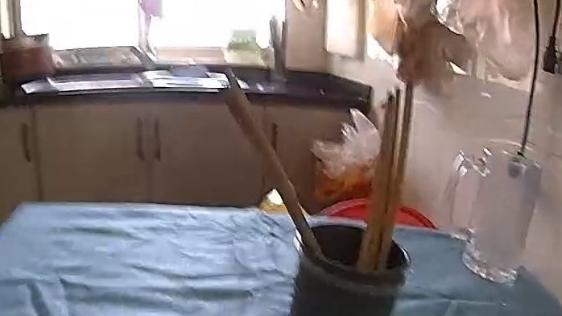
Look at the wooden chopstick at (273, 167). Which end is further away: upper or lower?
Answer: Lower
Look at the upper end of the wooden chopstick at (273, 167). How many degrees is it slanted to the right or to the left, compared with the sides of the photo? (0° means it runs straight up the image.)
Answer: Left by 28 degrees
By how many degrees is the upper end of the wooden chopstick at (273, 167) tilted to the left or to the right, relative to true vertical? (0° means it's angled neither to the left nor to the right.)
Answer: Left by 31 degrees
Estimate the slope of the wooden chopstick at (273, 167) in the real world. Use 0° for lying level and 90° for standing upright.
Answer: 57 degrees
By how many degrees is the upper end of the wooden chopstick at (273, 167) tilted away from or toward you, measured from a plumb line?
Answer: Toward by 14 degrees
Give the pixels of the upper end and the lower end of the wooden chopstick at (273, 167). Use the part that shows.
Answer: (220, 73) and (321, 263)
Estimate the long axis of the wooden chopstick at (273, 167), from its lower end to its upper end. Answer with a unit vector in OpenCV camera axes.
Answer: (-0.42, -0.82, -0.39)
